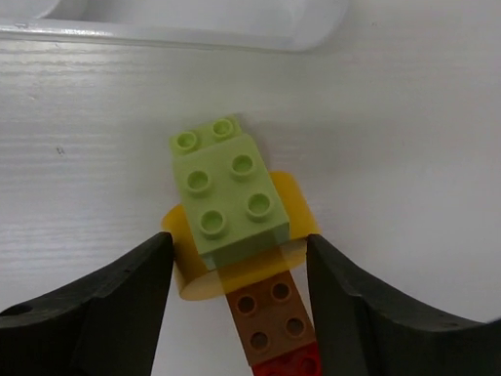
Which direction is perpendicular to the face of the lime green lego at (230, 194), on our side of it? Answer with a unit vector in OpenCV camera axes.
[-0.07, -0.47, -0.88]
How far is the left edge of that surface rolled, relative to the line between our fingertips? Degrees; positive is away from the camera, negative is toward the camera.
3
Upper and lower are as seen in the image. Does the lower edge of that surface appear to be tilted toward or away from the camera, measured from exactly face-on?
Toward
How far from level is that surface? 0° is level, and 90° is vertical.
50°
